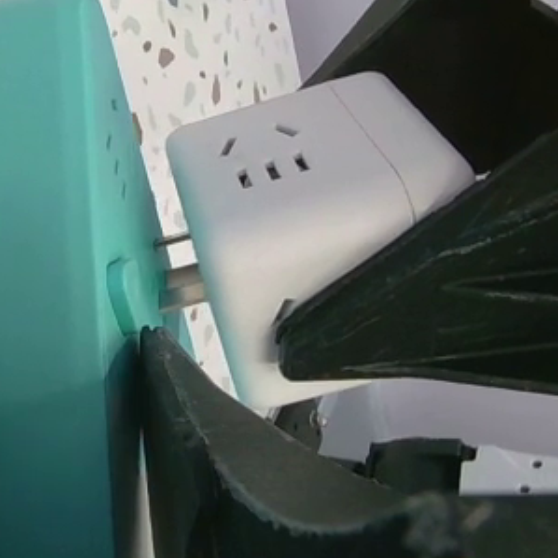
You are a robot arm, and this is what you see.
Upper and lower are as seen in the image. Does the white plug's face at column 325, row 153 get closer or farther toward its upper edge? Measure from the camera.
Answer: Farther.
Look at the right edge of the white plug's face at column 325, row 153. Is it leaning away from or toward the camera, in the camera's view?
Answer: Toward.
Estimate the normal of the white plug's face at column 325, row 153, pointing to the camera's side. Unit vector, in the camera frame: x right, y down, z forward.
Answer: x=-0.17, y=-0.69, z=-0.71
